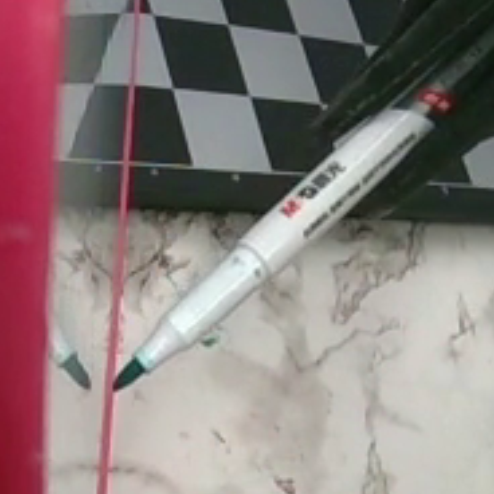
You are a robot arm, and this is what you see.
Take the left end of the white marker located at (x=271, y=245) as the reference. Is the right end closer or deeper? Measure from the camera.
deeper
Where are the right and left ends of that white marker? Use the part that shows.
(x=439, y=92) and (x=116, y=387)
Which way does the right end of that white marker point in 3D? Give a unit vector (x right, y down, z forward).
[0.70, -0.63, 0.34]
